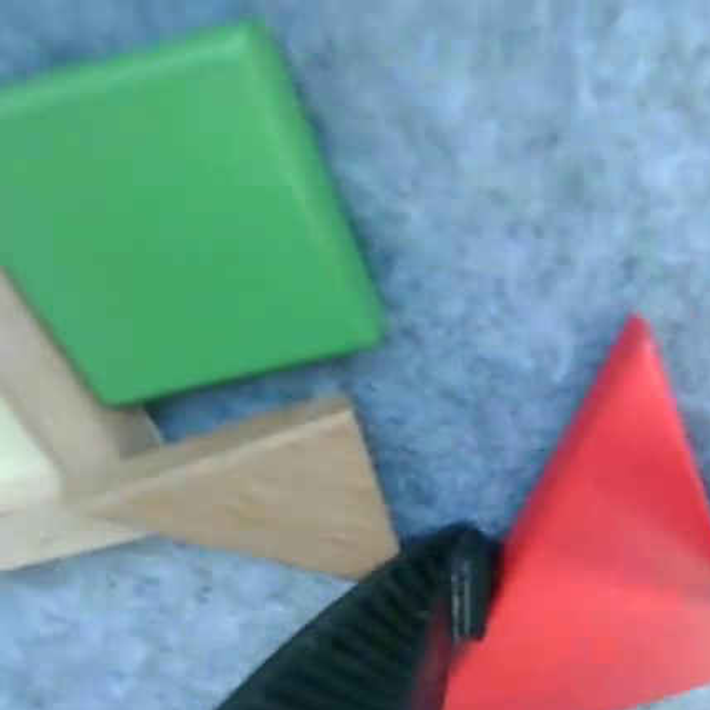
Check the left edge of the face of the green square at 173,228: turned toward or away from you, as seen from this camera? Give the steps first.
Normal (right, down, forward): x=-0.15, y=0.53, z=-0.84
Result: Away
